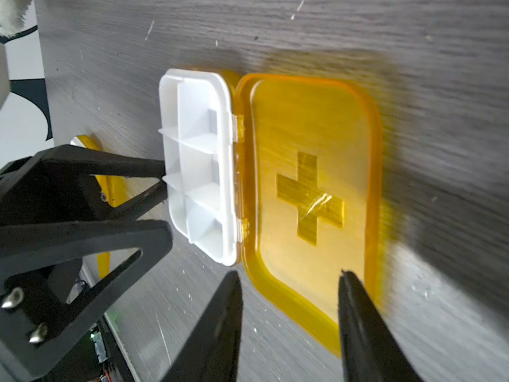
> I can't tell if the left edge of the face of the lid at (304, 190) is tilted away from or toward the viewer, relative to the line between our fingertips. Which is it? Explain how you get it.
Normal (right, down, forward): x=-0.74, y=0.34, z=-0.59
Line between the fingertips: x=0.99, y=0.03, z=-0.14
Result: Away.
